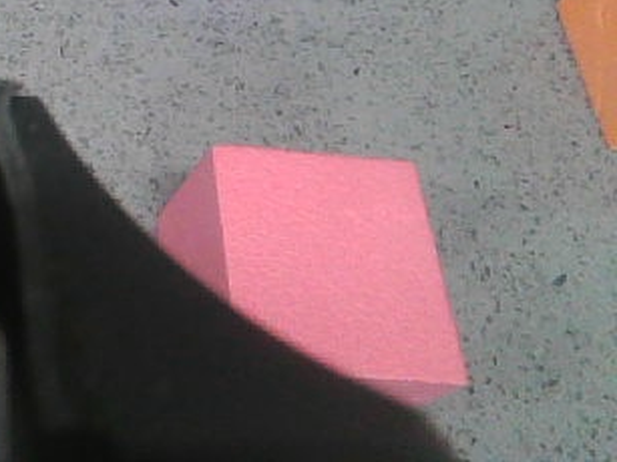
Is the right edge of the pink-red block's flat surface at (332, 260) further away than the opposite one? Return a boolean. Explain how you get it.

Normal (right, down, forward): x=0.37, y=-0.34, z=-0.86
Result: True

